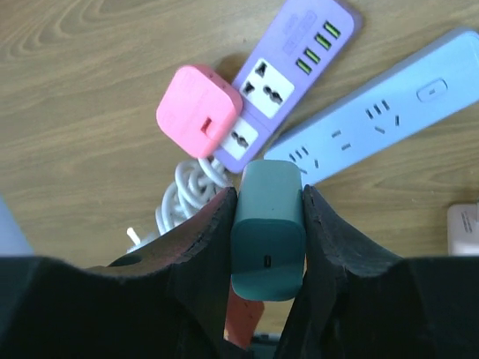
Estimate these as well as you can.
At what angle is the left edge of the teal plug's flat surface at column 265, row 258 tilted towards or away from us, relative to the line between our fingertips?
1° away from us
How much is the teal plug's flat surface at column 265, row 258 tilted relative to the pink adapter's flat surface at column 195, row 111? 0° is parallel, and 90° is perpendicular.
17°
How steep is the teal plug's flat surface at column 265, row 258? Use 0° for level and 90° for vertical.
18°
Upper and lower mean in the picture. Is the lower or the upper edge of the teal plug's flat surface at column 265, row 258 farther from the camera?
The lower edge
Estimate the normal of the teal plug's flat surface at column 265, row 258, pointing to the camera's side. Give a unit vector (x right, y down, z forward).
(-0.13, 0.47, -0.87)
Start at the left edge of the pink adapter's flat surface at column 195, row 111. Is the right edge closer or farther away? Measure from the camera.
Closer
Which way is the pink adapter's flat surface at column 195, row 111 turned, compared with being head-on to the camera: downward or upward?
Downward
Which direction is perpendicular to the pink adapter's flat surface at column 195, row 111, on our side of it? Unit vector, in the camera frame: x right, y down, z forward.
(-0.41, 0.42, -0.81)
